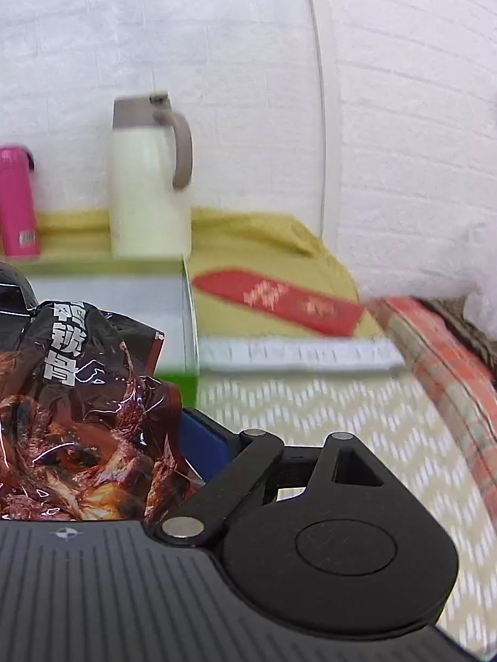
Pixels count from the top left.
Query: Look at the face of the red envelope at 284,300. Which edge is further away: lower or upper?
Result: the upper edge
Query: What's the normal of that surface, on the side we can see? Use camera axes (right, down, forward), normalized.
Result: x=0.09, y=-0.87, z=-0.49
